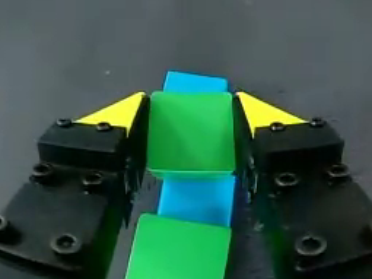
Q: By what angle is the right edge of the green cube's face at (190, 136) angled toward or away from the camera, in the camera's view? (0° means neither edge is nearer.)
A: toward the camera by 3 deg
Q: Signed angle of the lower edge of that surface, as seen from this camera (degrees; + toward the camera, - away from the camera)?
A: 15
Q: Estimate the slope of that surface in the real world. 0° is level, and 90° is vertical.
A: 1 deg
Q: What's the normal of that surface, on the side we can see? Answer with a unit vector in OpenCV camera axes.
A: x=-0.06, y=-0.25, z=-0.97
